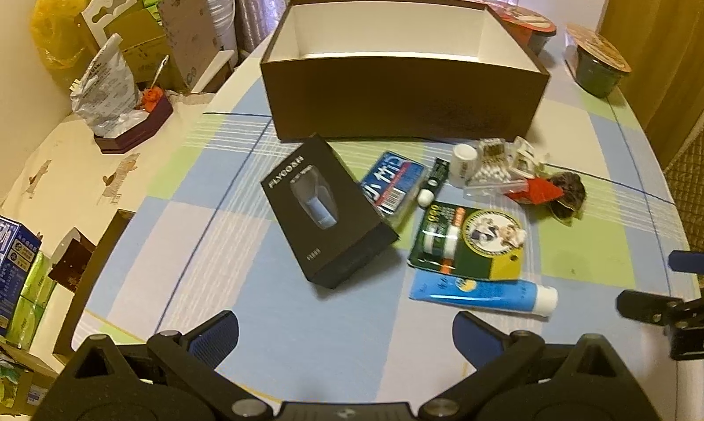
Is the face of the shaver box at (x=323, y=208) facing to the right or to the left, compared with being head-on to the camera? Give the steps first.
Normal (right, down, forward): x=-0.42, y=-0.36, z=-0.84
Result: Left.
